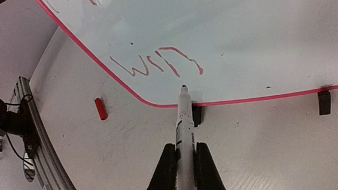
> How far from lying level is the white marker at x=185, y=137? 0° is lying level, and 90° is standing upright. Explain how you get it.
Ends: upper x=185, y=85; lower x=185, y=189
Axis, lower to upper (right, down, forward): x=0.07, y=-0.54, z=0.84
Up: x=-0.52, y=-0.21, z=-0.83
Result: 38°
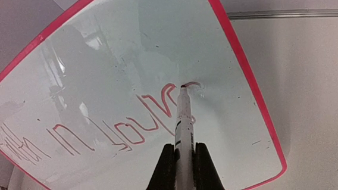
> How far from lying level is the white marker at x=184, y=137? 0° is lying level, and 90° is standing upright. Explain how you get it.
Ends: upper x=183, y=85; lower x=185, y=189
Axis, lower to upper (right, down, forward): x=0.06, y=-0.44, z=0.90
Up: x=-0.47, y=-0.38, z=-0.79
Result: 35°
